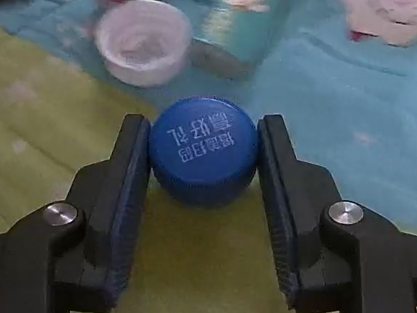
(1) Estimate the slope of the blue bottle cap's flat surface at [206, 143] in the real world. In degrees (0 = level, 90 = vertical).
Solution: 3 degrees
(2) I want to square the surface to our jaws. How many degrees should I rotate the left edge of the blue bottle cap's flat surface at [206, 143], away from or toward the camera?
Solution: turn it toward the camera by 4 degrees
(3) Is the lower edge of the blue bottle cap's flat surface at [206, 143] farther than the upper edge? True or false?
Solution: false
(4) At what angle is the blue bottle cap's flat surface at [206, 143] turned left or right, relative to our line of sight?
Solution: left by 4 degrees
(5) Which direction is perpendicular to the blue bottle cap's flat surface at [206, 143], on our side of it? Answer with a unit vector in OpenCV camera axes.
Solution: x=-0.06, y=-0.40, z=-0.91
